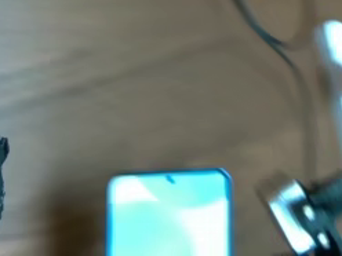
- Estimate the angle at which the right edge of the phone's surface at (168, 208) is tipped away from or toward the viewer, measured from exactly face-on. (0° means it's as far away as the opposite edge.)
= Away by 5 deg.
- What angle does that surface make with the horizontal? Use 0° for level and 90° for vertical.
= 34 deg.
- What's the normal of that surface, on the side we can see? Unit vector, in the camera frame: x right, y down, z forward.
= x=0.08, y=0.02, z=-1.00
